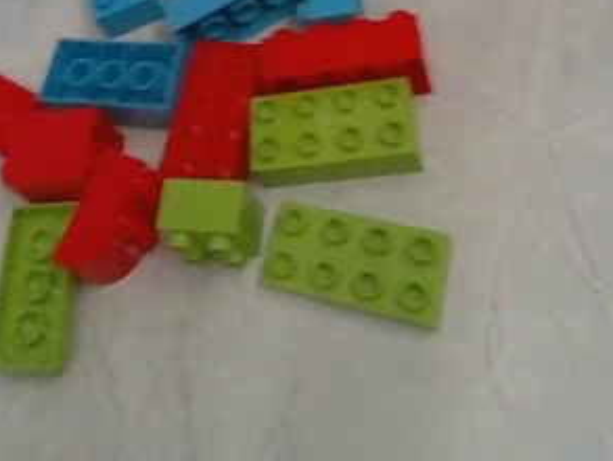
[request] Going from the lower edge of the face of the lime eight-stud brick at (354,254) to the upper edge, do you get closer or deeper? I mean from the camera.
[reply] deeper
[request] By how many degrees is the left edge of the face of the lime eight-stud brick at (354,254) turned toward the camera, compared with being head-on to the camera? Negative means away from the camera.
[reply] -10
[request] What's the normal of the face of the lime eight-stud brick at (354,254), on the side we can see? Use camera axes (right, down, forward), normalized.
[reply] x=-0.22, y=-0.28, z=-0.93
